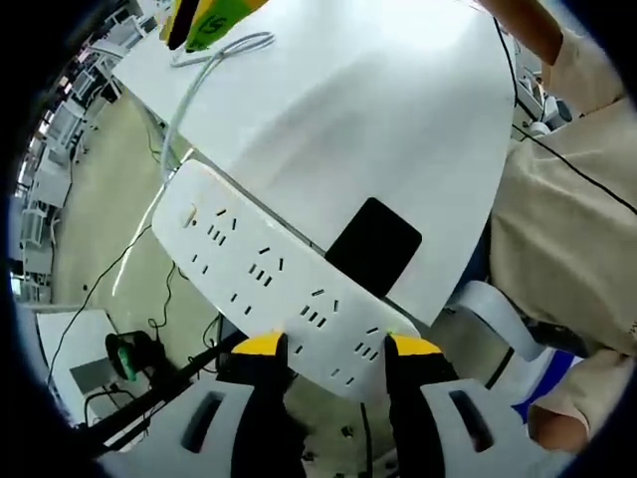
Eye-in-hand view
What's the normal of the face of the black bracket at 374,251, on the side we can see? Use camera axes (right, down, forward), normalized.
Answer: (-0.04, -0.13, -0.99)
